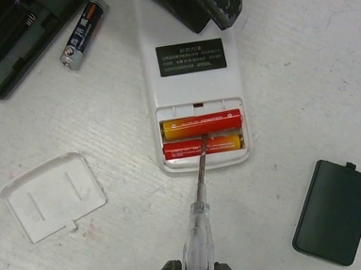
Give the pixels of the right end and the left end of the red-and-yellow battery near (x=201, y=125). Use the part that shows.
(x=241, y=117) and (x=162, y=134)
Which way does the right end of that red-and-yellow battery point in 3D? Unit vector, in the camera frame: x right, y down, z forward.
x=0.98, y=-0.21, z=-0.01
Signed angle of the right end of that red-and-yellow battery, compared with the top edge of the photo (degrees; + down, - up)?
-12
